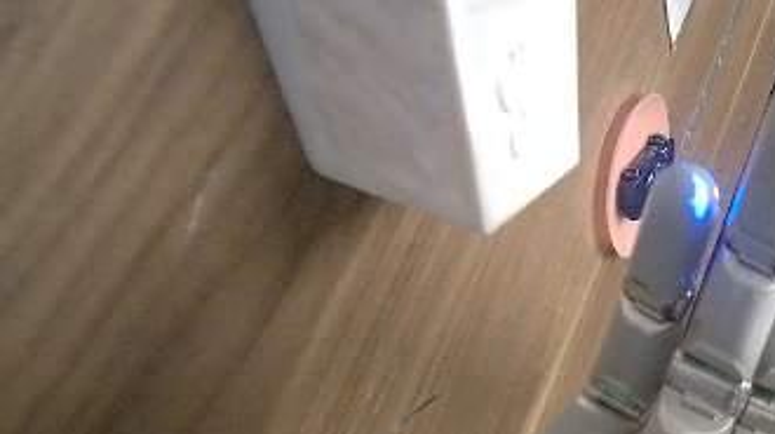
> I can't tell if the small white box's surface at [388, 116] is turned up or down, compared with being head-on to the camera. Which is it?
Down.
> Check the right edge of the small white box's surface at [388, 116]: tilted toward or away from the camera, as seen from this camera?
Toward the camera.
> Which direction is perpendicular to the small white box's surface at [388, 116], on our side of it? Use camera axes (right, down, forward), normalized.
(-0.67, 0.46, -0.59)
